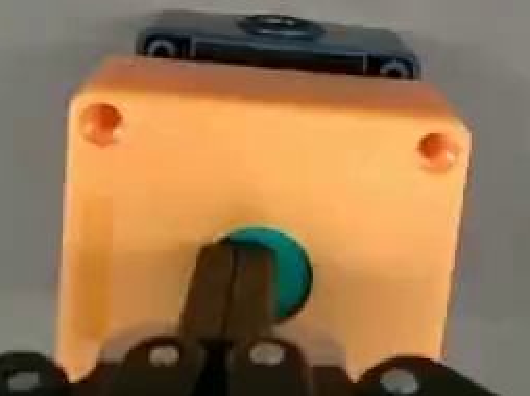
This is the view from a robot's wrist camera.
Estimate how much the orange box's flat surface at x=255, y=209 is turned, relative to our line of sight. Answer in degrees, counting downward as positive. 23
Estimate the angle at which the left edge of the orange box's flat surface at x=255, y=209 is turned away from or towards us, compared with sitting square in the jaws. 4 degrees towards
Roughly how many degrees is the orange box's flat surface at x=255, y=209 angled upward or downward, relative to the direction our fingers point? 3 degrees down
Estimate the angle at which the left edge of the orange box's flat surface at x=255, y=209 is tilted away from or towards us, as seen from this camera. 1 degree towards
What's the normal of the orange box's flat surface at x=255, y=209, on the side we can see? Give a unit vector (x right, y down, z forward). (0.02, 0.38, -0.93)
